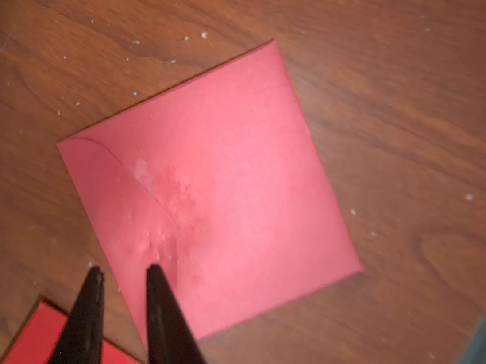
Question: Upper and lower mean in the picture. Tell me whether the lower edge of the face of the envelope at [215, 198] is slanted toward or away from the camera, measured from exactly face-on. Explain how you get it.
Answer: Normal (right, down, forward): (0.32, 0.29, -0.90)
Result: away

